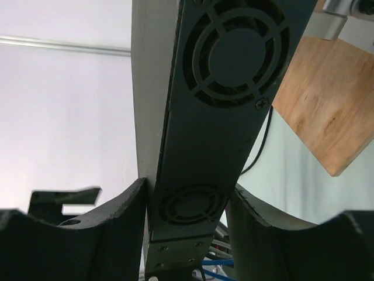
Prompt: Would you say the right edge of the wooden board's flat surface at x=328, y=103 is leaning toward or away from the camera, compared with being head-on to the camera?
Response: Toward the camera

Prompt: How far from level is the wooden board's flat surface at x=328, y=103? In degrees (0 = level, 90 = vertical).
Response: 2 degrees

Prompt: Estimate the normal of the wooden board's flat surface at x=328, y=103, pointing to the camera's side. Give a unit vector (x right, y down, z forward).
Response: x=-0.96, y=0.01, z=-0.27

